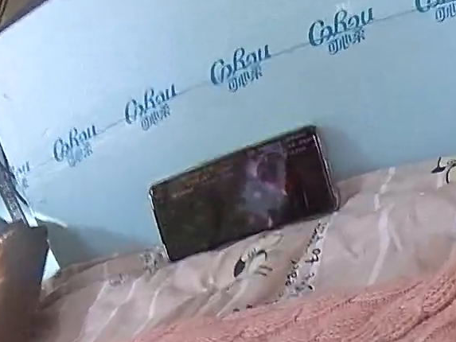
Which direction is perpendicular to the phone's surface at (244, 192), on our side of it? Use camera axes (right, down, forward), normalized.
x=-0.46, y=-0.14, z=-0.88
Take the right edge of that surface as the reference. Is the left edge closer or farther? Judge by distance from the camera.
Farther.
